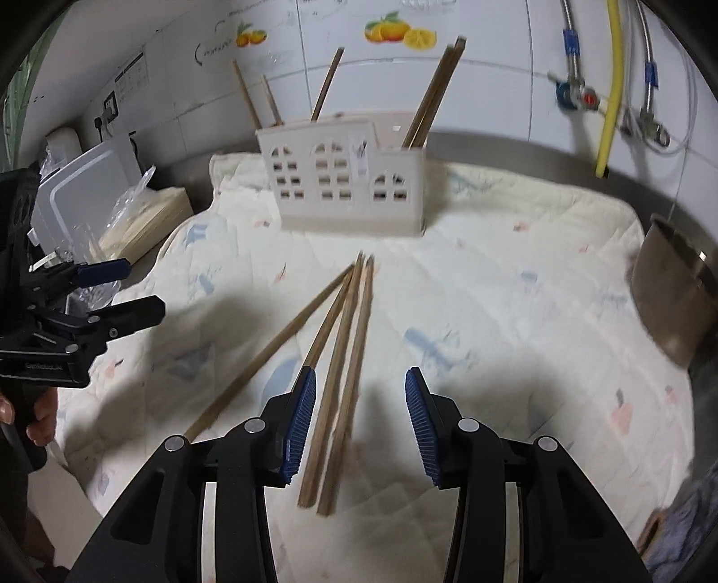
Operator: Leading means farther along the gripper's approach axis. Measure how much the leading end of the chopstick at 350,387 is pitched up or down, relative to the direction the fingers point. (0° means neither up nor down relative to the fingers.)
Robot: Up by 31 degrees.
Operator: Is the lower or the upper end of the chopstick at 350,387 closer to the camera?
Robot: Lower.
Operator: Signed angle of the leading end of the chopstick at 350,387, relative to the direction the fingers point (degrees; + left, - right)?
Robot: -10
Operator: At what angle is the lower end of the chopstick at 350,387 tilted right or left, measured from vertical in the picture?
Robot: Left by 11 degrees.
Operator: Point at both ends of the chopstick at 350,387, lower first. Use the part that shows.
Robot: 324,516 and 375,256
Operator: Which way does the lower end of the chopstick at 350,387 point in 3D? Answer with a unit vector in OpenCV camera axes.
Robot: x=-0.15, y=0.67, z=-0.73
